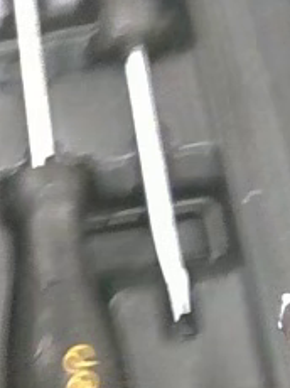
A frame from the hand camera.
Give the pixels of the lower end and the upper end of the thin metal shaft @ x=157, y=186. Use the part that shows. x=182, y=320 and x=132, y=48
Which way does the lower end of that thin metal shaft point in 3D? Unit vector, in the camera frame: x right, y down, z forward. x=0.16, y=0.90, z=-0.41
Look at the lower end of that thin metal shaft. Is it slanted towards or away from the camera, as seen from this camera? Towards.
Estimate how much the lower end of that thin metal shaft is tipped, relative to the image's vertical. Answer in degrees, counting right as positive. 10
